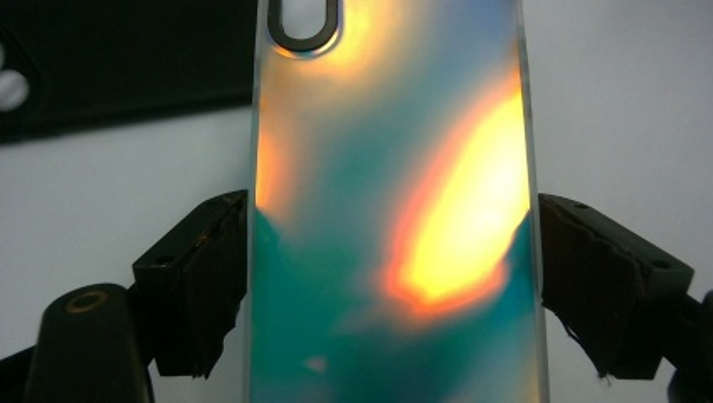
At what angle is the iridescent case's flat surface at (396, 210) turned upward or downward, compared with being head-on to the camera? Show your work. Normal (right, down, forward): [0.00, -0.15, -0.99]
Result: 7 deg upward
